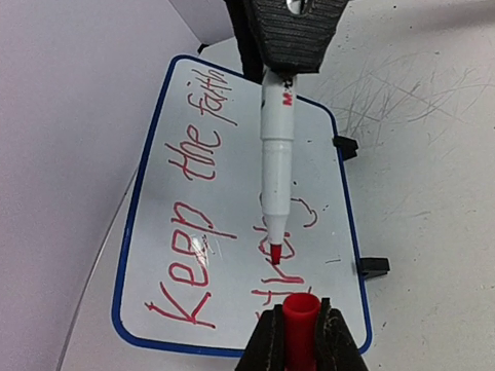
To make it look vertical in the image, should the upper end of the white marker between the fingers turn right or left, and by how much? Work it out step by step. Ends: upper 280,69; lower 276,264
Result: turn it left by 1°
